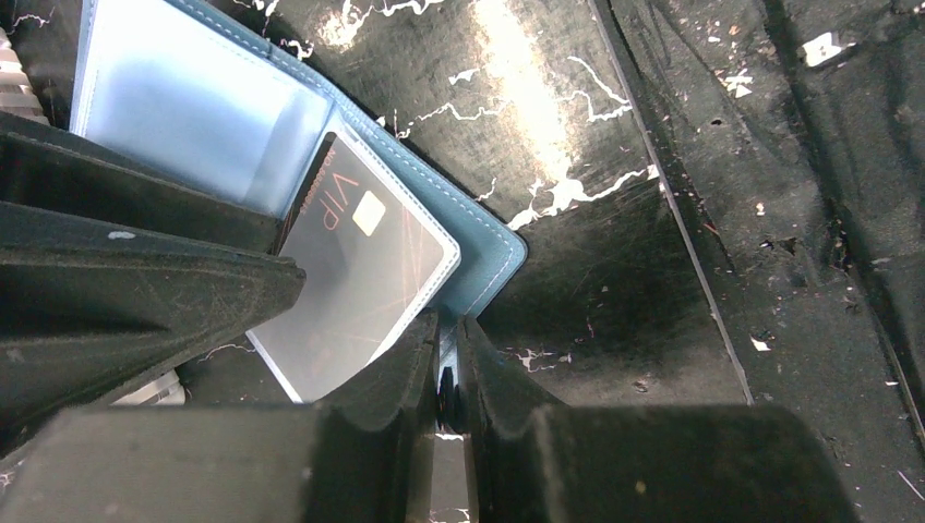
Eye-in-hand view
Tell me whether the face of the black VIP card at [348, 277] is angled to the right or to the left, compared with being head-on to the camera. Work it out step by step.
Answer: Normal (right, down, forward): x=-0.42, y=0.21, z=-0.88
Result: left
